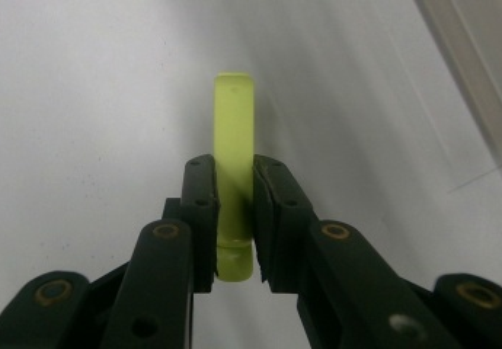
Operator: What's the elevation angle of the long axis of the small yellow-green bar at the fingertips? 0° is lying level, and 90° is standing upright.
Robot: 7 degrees
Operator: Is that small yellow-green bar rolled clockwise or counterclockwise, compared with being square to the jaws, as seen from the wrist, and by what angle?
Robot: counterclockwise by 2 degrees
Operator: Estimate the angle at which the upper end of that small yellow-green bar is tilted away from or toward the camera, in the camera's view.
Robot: toward the camera by 9 degrees
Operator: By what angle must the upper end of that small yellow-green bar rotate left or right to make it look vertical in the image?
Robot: turn it right by 1 degree
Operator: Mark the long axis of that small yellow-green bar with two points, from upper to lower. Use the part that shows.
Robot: 233,73 and 235,281
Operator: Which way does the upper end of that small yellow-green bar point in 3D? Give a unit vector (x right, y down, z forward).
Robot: [0.00, -0.99, -0.13]
